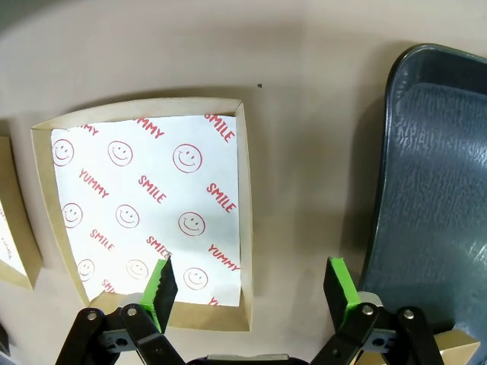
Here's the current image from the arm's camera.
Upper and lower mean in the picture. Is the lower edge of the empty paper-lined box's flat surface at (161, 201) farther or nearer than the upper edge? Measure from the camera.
farther
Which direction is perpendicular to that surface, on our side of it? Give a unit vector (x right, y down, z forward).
[-0.06, 0.33, -0.94]
